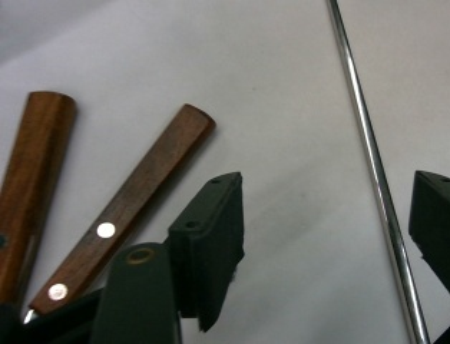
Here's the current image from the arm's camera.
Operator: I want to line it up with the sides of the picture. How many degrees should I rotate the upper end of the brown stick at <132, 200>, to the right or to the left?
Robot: turn it to the left by 38 deg
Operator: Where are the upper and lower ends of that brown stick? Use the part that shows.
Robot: <201, 111> and <43, 315>
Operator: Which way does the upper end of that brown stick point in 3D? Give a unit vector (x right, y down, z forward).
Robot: x=0.57, y=-0.82, z=0.09
